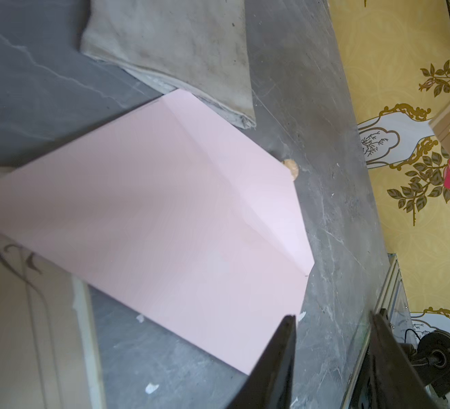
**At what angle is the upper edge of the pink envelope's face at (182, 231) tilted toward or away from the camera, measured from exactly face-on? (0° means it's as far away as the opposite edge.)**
Away by 7°

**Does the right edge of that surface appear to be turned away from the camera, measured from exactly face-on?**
Yep

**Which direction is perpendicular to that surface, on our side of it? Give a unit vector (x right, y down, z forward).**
(0.60, -0.17, -0.78)

